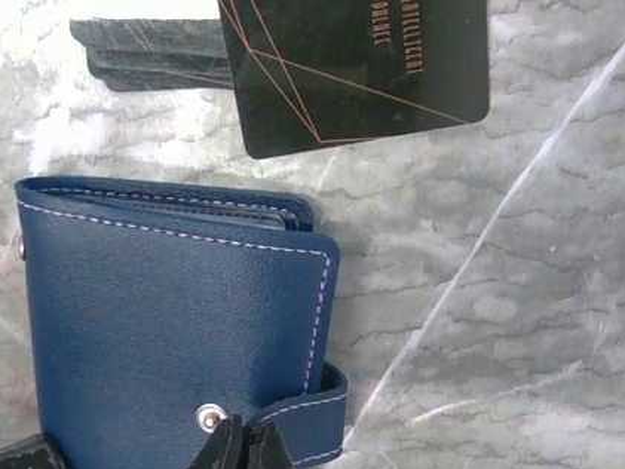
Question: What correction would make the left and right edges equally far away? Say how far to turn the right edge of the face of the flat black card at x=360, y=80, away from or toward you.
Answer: turn it 4 degrees toward me

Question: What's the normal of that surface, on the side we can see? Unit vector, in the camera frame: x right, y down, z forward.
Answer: (0.00, 0.26, -0.97)

